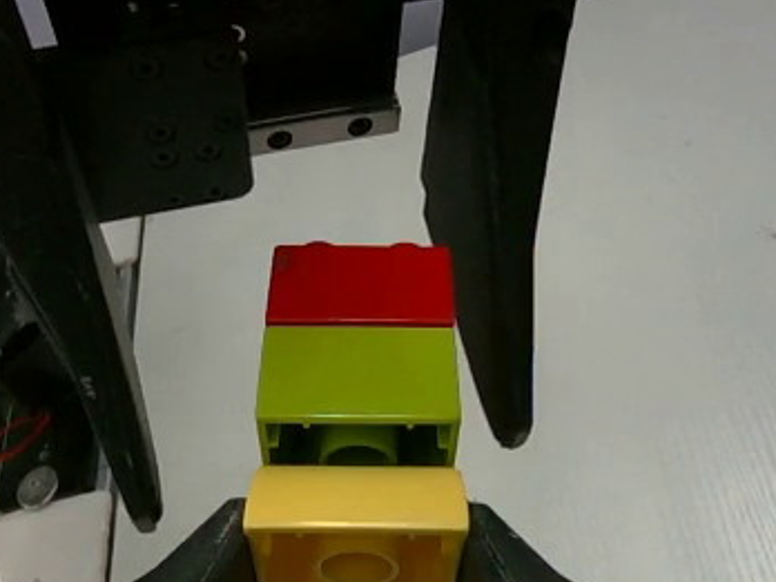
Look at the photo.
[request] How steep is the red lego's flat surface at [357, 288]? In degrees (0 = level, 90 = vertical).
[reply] 19 degrees
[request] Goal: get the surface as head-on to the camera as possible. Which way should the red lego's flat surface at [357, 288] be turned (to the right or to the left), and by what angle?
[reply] 0 degrees
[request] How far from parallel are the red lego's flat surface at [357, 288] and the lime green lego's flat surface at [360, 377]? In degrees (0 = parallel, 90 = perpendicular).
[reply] 3 degrees
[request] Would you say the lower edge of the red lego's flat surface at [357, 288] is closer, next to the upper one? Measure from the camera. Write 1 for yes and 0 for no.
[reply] 1
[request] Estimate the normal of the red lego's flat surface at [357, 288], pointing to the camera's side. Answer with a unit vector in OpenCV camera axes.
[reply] (0.03, -0.70, -0.71)
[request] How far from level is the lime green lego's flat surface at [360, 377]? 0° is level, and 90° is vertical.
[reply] 18 degrees
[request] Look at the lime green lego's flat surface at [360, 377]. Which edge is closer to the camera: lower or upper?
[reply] The lower edge
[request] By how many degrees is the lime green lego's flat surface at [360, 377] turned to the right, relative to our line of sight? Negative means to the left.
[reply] 0
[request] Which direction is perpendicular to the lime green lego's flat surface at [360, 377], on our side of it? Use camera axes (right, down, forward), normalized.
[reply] (0.03, -0.66, -0.75)
